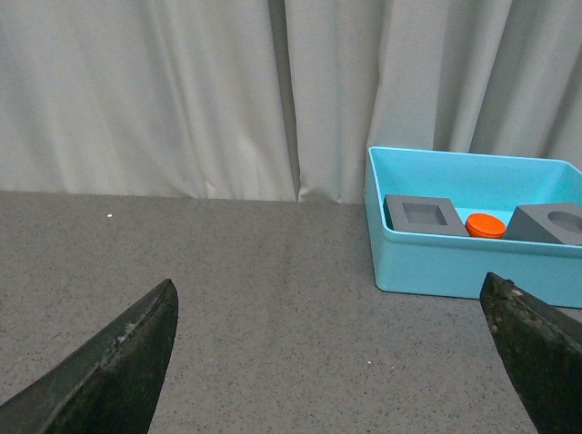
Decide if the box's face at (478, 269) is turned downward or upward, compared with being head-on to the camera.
down

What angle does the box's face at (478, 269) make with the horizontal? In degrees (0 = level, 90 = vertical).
84°

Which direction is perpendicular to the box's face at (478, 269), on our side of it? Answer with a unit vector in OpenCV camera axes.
(-0.11, 0.64, -0.76)

